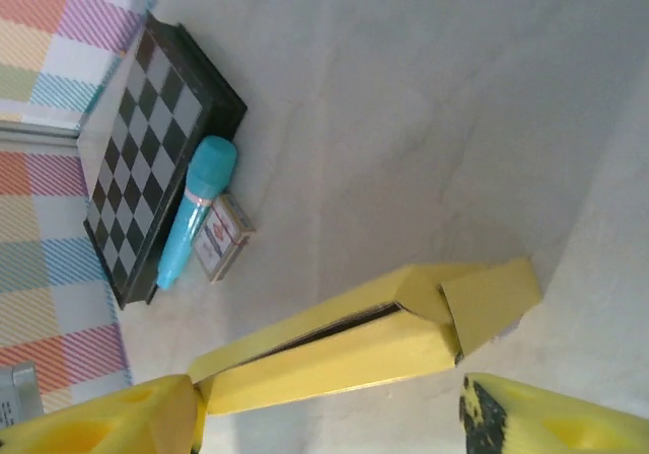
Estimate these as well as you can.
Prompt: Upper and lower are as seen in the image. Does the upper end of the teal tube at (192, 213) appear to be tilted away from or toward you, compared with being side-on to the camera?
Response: Toward

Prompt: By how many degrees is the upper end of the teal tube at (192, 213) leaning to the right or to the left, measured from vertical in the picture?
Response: 22° right

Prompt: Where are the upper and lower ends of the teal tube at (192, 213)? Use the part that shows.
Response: (223, 138) and (162, 289)

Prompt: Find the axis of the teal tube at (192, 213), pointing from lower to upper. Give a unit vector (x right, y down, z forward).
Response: [0.48, -0.70, -0.53]

